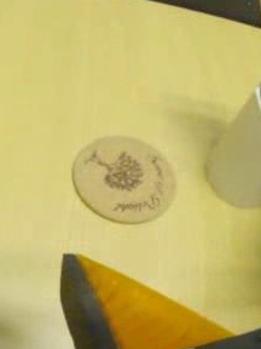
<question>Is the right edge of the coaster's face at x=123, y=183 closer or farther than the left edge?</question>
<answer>Farther</answer>
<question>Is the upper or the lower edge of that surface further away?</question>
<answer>The upper edge</answer>
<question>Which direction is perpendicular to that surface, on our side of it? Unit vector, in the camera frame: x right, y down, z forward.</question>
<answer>(0.33, -0.52, -0.79)</answer>
